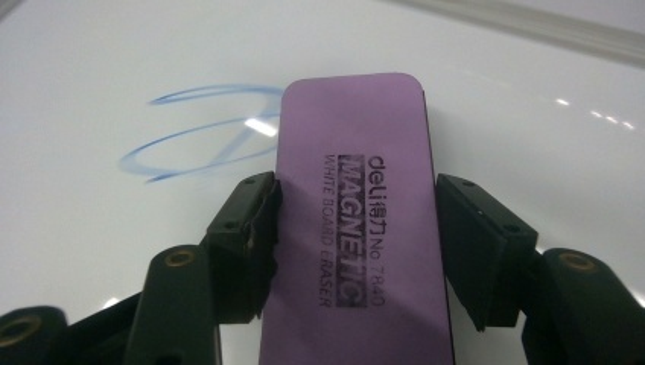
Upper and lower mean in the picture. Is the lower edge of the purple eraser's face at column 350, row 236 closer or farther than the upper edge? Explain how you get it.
Normal (right, down, forward): [-0.11, -0.32, -0.94]
Result: Closer
